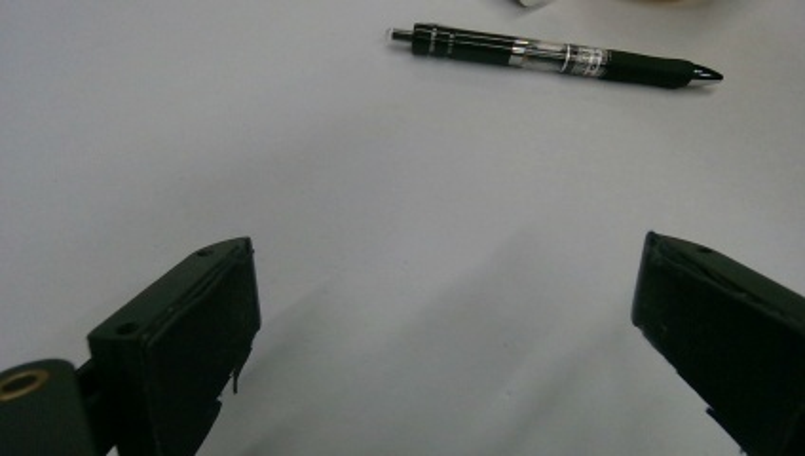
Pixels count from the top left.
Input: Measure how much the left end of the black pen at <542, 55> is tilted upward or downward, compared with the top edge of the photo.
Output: 8° up.
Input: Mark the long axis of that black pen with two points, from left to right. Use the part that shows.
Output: <391, 35> and <721, 80>
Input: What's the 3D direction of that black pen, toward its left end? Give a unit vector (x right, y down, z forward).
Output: (-0.99, -0.12, -0.02)
